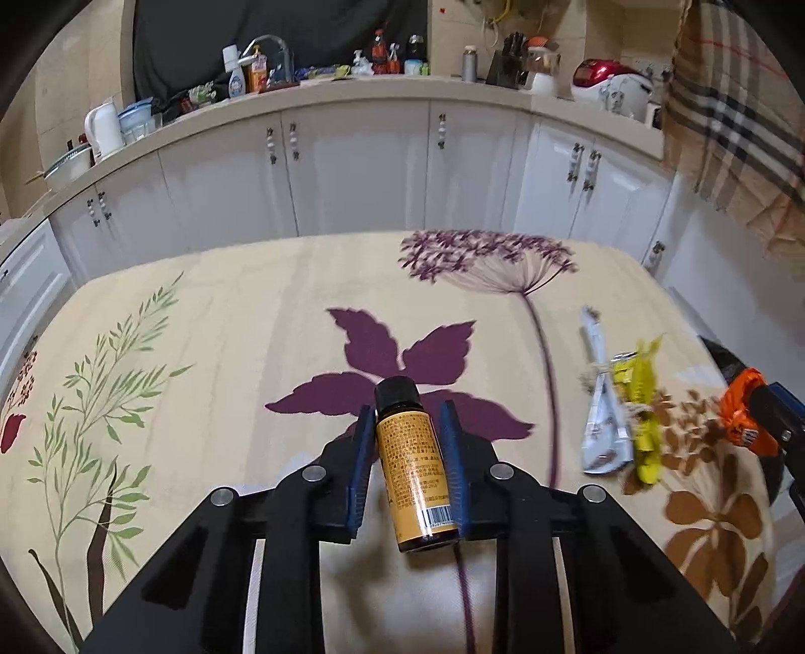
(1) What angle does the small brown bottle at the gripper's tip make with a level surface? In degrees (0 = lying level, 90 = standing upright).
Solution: 9°.
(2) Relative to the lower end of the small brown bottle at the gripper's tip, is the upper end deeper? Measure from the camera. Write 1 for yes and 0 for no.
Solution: 1
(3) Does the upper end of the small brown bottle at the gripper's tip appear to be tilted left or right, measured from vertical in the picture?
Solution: Left.
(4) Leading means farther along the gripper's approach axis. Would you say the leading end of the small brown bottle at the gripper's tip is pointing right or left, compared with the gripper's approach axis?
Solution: Left.
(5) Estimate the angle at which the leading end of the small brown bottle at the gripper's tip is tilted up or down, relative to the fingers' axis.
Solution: Up by 22°.
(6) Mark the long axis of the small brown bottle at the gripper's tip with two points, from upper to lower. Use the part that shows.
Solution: <395, 376> and <428, 549>
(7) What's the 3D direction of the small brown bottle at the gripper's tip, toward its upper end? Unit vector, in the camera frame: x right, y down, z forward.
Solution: [-0.14, -0.57, 0.81]
